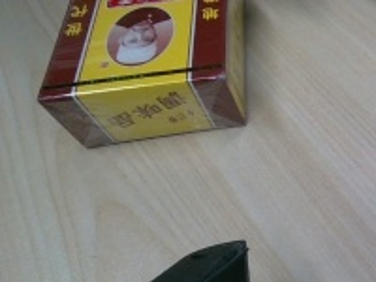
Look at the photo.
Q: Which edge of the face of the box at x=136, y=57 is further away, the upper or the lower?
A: Upper.
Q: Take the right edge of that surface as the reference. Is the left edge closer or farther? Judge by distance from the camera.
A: Farther.
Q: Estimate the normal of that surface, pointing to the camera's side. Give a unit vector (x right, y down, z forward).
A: (-0.37, -0.62, -0.69)
